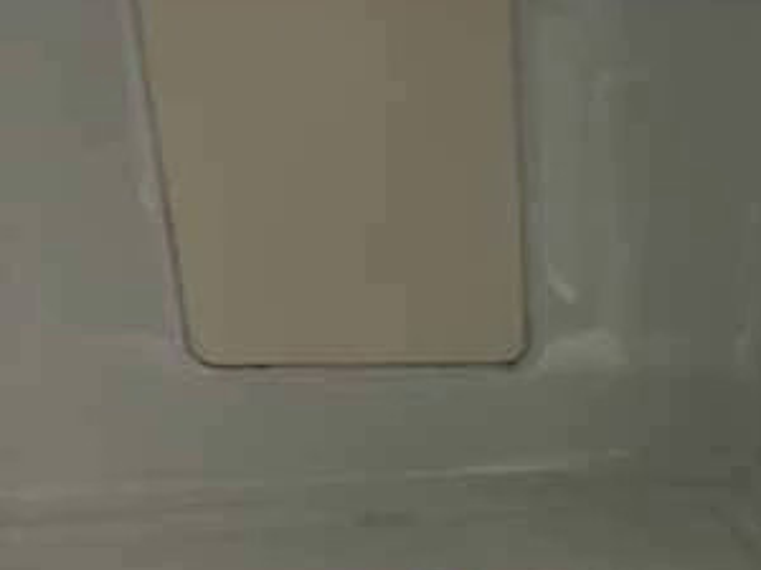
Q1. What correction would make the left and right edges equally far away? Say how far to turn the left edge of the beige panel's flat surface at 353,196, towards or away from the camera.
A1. Turn it towards the camera by 1 deg.

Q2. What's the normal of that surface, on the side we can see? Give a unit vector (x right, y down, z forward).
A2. x=0.00, y=0.18, z=-0.98

